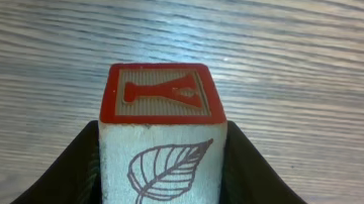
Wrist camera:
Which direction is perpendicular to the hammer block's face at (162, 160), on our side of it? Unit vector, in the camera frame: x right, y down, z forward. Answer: [0.09, 0.54, -0.83]
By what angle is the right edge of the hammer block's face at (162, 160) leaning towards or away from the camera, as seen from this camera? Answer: 3° away
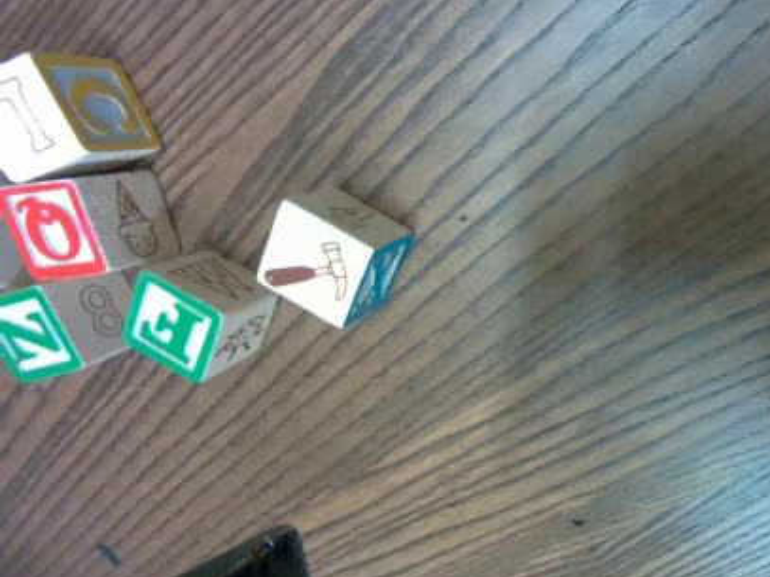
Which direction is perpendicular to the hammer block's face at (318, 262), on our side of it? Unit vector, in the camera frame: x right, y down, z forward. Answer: [-0.41, 0.27, -0.87]
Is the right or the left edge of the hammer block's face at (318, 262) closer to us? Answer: right
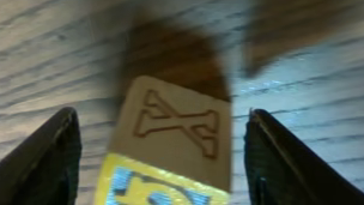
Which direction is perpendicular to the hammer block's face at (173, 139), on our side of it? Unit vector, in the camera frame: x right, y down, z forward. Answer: [0.27, -0.76, -0.59]
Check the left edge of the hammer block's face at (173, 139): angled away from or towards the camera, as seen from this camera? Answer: towards
